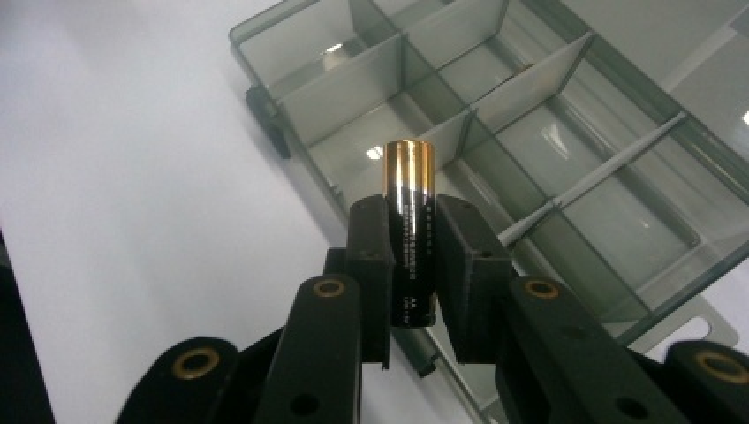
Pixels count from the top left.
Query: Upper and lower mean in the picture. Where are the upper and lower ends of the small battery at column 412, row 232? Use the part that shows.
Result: column 411, row 140 and column 414, row 326
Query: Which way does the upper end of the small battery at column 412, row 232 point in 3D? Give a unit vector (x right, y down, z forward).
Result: [0.00, -0.98, 0.18]
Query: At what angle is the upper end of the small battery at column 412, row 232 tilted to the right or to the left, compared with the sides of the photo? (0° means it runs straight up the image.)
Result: 1° to the left
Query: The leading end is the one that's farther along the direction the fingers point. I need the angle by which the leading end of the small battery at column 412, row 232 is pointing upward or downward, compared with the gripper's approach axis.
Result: 62° upward
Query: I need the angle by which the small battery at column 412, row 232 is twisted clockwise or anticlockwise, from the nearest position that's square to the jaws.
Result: 0°
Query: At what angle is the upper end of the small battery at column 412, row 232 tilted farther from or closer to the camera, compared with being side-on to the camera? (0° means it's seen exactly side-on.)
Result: 8° farther from the camera
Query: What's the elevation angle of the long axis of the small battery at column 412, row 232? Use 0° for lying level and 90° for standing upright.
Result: 8°
